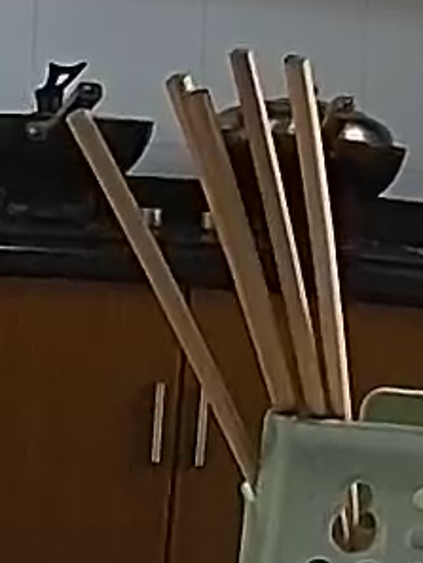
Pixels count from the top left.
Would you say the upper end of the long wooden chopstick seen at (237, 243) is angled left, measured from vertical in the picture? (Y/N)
Y
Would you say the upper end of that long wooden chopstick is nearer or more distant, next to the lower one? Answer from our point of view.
nearer
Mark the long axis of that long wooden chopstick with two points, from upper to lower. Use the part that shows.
(180, 73) and (290, 414)
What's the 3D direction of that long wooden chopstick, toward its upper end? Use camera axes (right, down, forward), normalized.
(-0.28, -0.86, -0.44)
